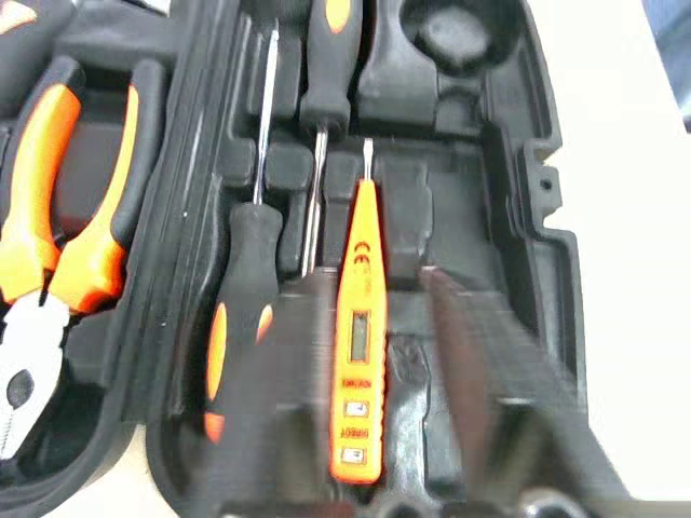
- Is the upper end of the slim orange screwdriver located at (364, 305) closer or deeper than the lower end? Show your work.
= Ends: upper (369, 139); lower (358, 483)
Axis, lower to upper (right, down, forward): (0.05, -0.93, 0.35)
Result: deeper
